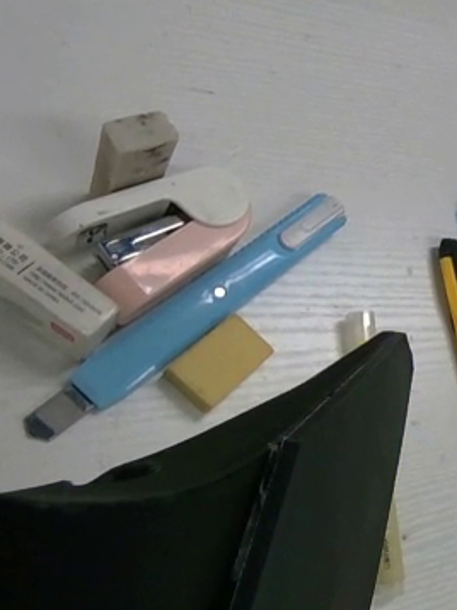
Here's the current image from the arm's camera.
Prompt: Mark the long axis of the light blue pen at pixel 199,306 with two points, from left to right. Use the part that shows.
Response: 30,435 and 338,201

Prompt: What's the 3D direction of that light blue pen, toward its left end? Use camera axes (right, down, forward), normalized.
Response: (-0.72, 0.62, -0.31)

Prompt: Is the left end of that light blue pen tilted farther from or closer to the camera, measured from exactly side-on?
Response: Closer.

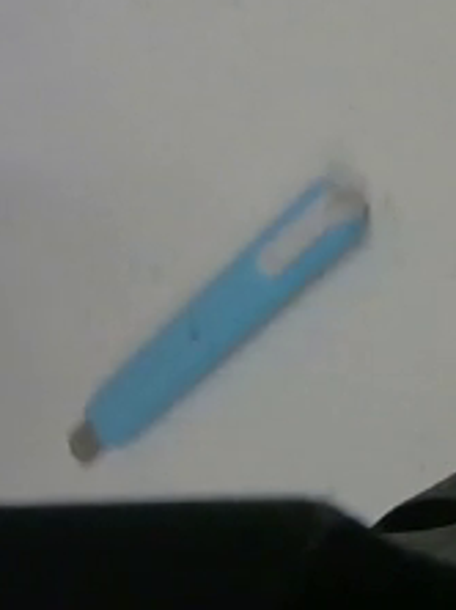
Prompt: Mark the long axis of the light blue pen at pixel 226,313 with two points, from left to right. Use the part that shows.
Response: 73,455 and 361,188

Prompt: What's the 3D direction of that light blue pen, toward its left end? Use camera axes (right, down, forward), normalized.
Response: (-0.51, 0.52, 0.68)

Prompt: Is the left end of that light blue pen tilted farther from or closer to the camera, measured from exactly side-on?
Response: Farther.

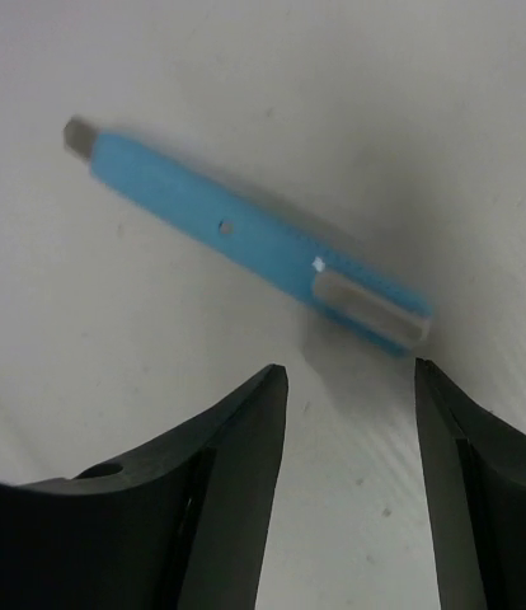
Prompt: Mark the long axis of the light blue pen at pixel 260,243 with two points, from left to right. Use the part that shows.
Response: 63,130 and 426,337

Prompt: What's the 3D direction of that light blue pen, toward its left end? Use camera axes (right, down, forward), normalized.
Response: (-0.80, -0.49, 0.36)

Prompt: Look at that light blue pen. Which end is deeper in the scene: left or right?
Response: Left.

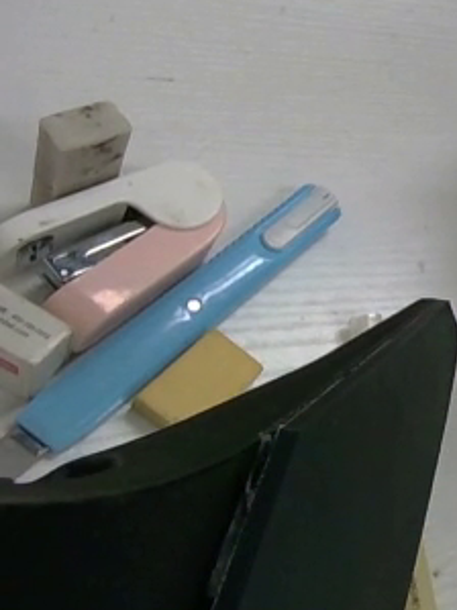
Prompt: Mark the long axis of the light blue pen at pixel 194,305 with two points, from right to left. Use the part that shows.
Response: 331,192 and 29,440

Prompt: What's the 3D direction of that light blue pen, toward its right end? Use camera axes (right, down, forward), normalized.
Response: (0.68, -0.64, 0.36)

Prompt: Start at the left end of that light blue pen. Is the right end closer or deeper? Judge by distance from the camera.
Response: Deeper.

